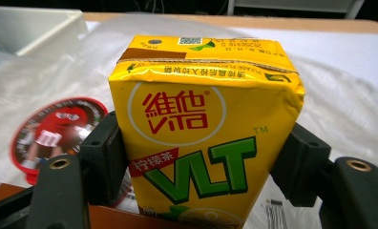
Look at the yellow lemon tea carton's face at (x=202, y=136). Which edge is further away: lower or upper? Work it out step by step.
Normal (right, down, forward): (-0.01, 0.59, -0.81)
Result: Lower
